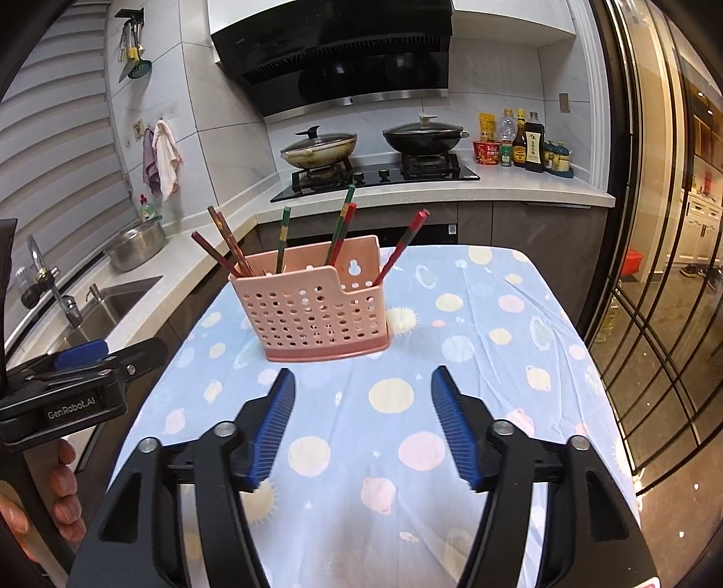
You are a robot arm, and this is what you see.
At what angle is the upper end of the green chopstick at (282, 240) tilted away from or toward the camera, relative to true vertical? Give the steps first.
Ends: upper (287, 207); lower (278, 274)
Axis, lower to upper (right, down, forward): x=0.29, y=-0.62, z=-0.73
Up: x=-0.14, y=-0.81, z=-0.57
Result: Toward by 23°.
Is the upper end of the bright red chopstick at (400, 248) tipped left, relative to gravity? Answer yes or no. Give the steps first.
Ends: upper (426, 209); lower (373, 287)
Axis, lower to upper (right, down, forward): x=0.34, y=-0.52, z=-0.79
Up: x=-0.14, y=-0.81, z=-0.57
Result: No.
